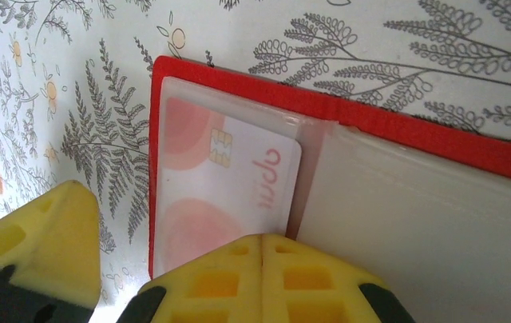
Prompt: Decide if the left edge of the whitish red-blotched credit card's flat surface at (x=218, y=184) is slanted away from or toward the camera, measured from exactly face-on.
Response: away from the camera

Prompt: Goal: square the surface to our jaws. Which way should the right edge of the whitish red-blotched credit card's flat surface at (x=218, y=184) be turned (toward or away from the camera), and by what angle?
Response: turn it 37° away from the camera

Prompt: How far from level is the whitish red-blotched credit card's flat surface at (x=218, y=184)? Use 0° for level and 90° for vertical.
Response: 1°

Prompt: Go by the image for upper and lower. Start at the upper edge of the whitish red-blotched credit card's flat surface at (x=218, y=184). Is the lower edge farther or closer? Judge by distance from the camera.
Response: farther

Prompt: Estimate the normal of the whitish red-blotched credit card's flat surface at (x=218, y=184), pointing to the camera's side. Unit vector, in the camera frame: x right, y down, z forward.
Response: x=-0.60, y=0.24, z=-0.76

